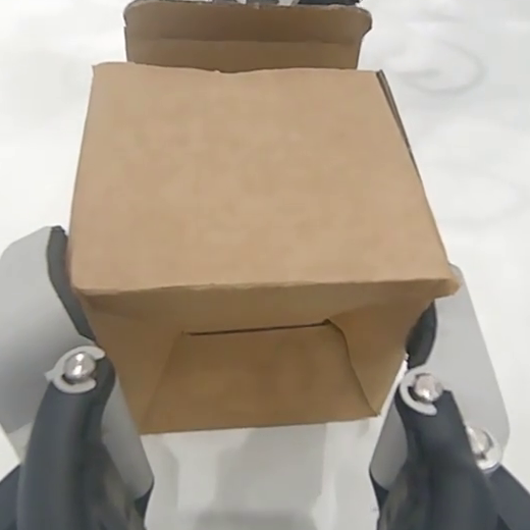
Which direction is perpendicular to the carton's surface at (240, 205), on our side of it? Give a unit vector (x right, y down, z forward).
[0.03, -0.61, -0.79]
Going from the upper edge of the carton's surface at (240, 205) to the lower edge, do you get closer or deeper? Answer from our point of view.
closer
